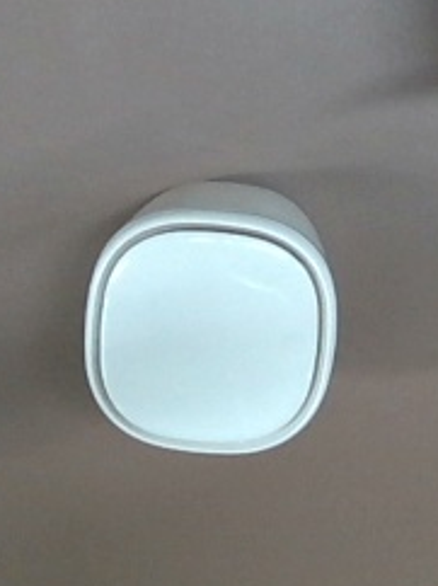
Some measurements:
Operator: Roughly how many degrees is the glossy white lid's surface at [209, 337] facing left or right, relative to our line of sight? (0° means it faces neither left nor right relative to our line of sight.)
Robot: 3 deg left
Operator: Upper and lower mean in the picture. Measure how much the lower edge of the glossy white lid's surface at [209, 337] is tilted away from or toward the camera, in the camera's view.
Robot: 27 deg away
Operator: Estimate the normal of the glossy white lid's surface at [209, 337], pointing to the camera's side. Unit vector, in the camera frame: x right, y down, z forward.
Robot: x=-0.04, y=0.41, z=-0.91
